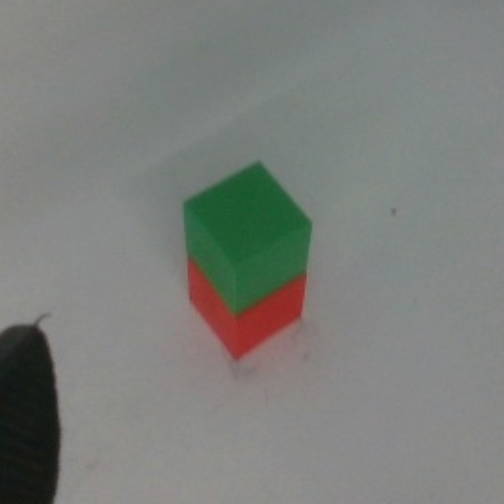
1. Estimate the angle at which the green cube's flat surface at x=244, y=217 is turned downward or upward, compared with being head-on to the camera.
30 deg up
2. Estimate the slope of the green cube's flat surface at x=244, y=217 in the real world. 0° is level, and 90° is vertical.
6 deg
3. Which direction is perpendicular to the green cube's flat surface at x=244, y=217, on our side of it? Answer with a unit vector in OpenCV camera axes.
(-0.07, -0.46, -0.88)
